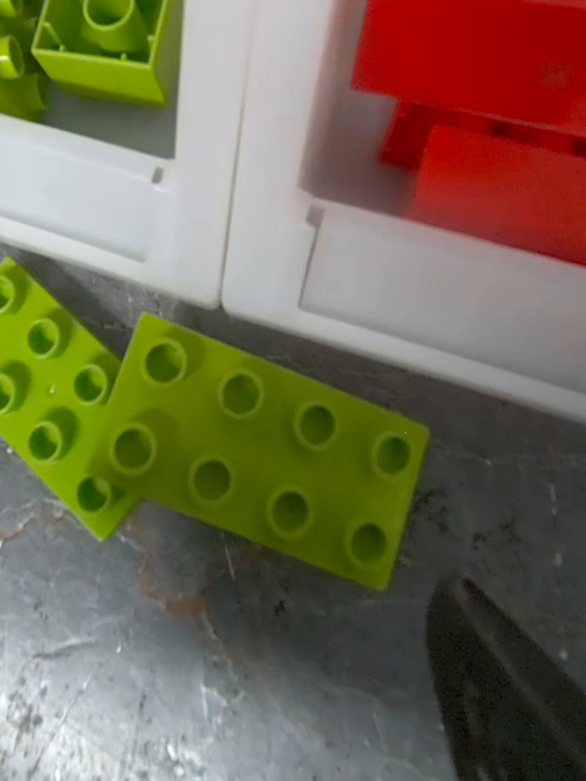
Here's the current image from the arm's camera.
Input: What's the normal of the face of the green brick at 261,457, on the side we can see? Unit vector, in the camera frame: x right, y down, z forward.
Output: [0.16, 0.04, -0.99]
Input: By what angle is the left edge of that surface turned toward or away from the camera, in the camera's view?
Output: toward by 6°
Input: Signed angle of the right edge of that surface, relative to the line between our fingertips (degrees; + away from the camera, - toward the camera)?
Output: 1
